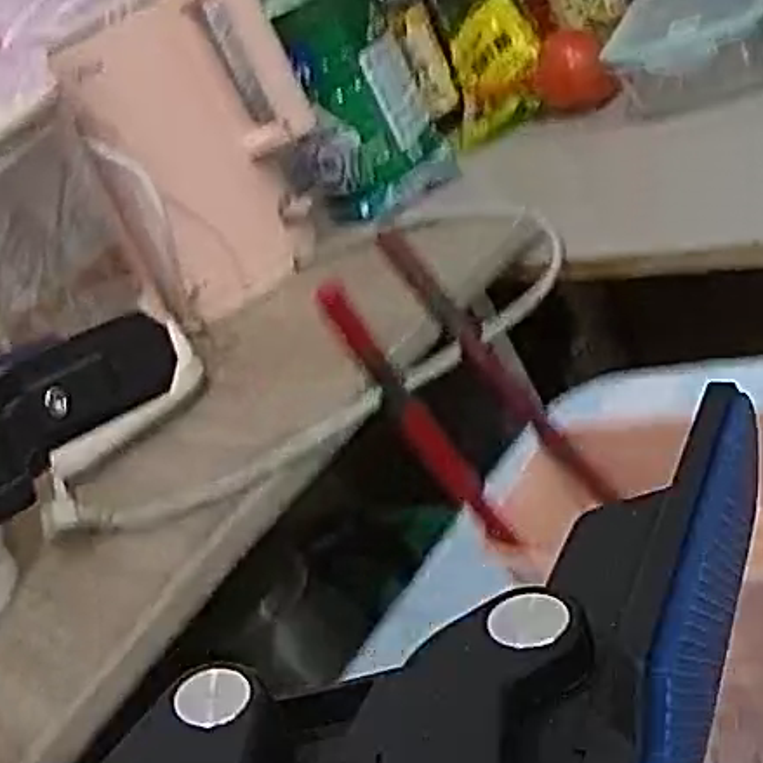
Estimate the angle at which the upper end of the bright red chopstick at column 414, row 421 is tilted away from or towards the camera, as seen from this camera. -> towards by 25°
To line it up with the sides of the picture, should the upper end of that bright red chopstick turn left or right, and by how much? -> turn it right by 36°
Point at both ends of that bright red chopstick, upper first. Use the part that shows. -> column 321, row 283 and column 514, row 553
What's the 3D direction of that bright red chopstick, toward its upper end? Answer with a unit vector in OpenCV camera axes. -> (-0.54, -0.75, -0.38)
